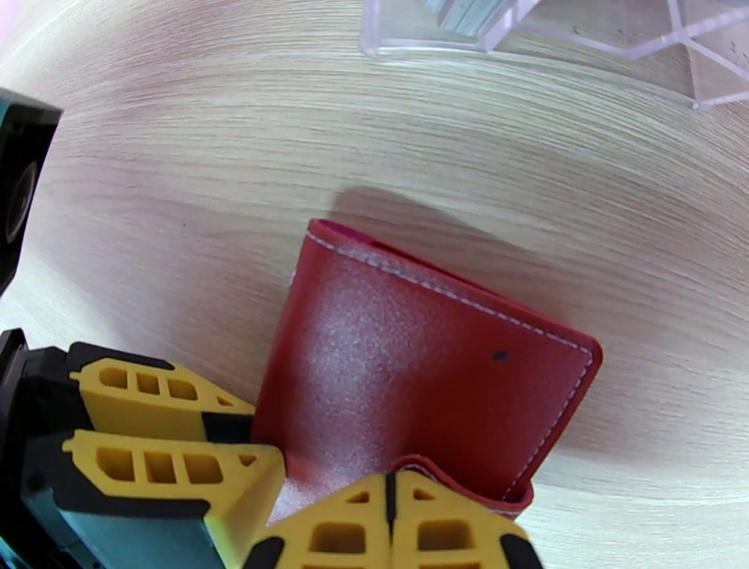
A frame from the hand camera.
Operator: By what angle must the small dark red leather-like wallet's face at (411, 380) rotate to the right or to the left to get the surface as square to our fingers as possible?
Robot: turn it 16 degrees right
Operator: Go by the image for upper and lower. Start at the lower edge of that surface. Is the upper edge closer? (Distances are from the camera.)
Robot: yes
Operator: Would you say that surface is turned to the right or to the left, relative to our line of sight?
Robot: left
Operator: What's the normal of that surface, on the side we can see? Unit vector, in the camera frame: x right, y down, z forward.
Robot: (-0.29, 0.15, -0.94)
